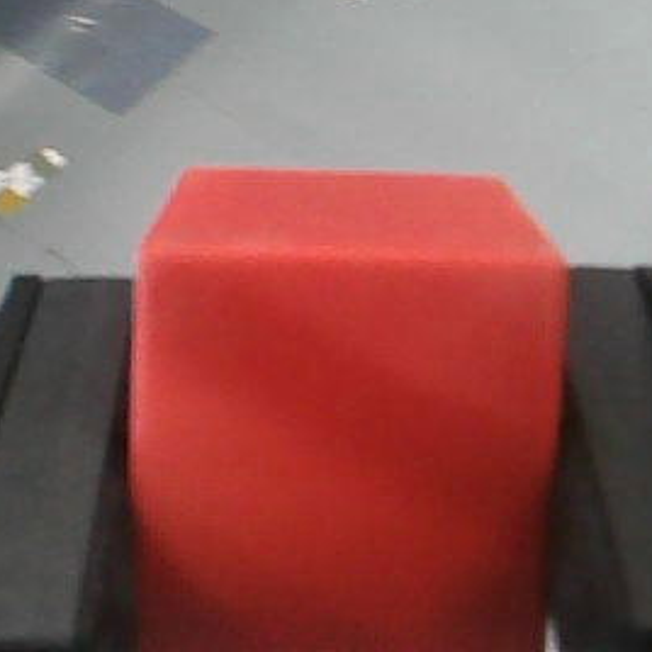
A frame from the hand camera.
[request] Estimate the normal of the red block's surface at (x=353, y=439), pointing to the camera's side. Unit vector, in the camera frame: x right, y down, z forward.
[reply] (0.08, 0.45, -0.89)
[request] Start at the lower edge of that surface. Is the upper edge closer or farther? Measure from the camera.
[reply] Closer.
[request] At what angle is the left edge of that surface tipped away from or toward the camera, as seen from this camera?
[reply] Toward by 7°.
